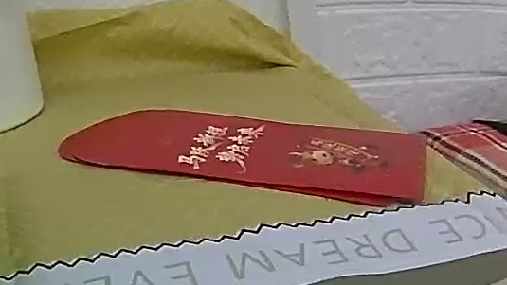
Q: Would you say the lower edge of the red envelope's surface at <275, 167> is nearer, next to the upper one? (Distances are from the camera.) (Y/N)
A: Y
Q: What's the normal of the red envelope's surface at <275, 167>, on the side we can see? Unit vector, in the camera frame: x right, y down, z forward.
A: x=-0.04, y=-0.93, z=-0.36
